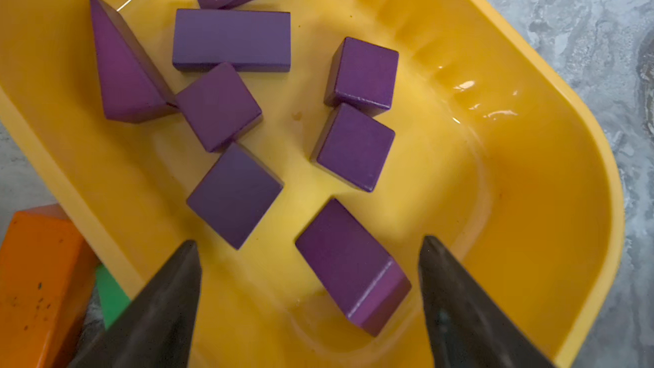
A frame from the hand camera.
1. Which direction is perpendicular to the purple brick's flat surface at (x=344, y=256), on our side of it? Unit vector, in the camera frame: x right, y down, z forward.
[-0.26, -0.45, -0.86]
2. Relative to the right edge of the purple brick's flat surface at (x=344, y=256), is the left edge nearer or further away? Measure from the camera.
Further away
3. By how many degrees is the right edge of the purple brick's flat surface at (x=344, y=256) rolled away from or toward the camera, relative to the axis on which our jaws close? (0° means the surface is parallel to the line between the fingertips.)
17 degrees toward
